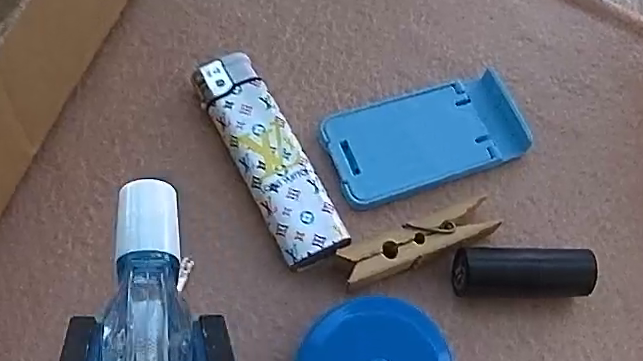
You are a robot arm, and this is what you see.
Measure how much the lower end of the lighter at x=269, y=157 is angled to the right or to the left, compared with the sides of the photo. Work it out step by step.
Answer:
Ends: lower x=319, y=259; upper x=217, y=56
Result: 27° right
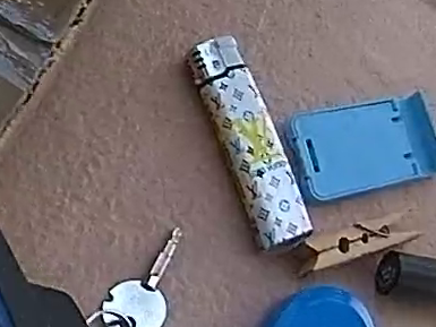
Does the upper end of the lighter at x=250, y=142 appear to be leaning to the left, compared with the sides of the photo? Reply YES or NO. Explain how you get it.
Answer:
Ends: upper x=208, y=39; lower x=285, y=247
Result: YES
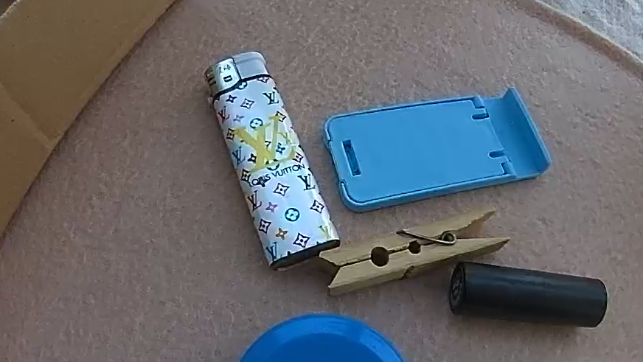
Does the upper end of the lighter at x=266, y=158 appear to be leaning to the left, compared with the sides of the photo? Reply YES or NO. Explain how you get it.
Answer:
Ends: upper x=226, y=58; lower x=306, y=259
Result: YES
